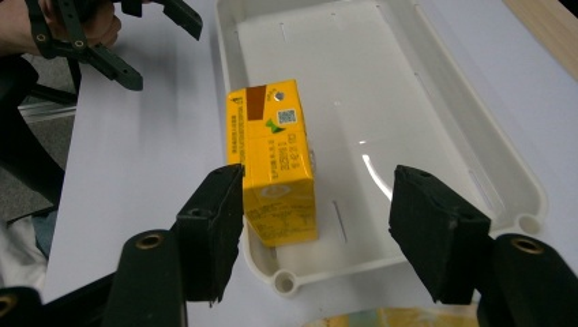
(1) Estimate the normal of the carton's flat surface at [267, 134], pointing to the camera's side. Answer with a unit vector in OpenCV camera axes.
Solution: x=-0.10, y=-0.48, z=-0.87
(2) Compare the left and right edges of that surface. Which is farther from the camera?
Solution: left
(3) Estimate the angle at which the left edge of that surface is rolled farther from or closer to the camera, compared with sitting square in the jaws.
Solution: farther by 6°
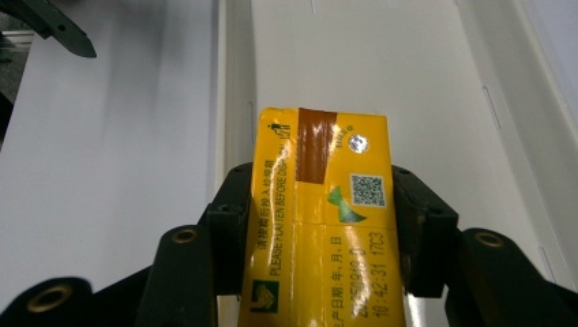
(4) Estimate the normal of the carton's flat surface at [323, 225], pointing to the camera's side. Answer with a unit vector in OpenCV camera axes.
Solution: x=0.02, y=-0.41, z=-0.91
